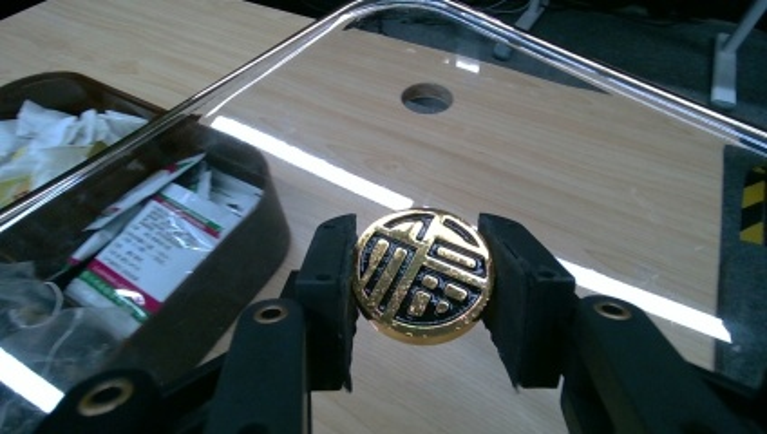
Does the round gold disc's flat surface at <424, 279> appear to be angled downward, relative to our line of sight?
no
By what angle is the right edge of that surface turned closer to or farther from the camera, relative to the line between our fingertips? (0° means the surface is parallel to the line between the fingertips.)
closer to the camera by 5 degrees
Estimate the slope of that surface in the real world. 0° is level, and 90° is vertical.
7 degrees
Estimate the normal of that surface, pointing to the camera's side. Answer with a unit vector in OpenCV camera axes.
[-0.08, -0.53, -0.85]
